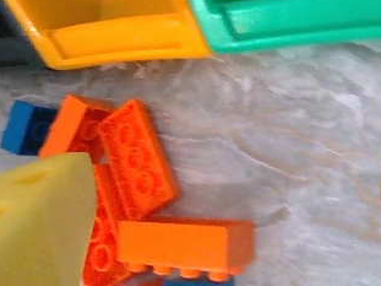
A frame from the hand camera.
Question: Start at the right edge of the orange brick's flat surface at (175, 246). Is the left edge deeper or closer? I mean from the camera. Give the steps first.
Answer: Normal (right, down, forward): x=-0.54, y=-0.02, z=-0.84
Result: deeper

